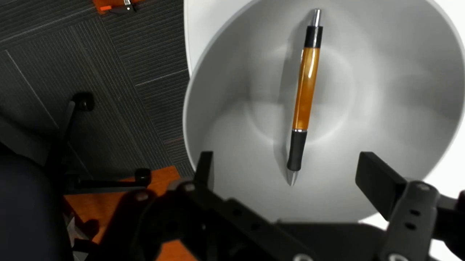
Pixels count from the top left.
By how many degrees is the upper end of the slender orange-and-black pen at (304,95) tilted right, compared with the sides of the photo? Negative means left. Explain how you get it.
Ends: upper (317,9); lower (293,173)
Result: 8

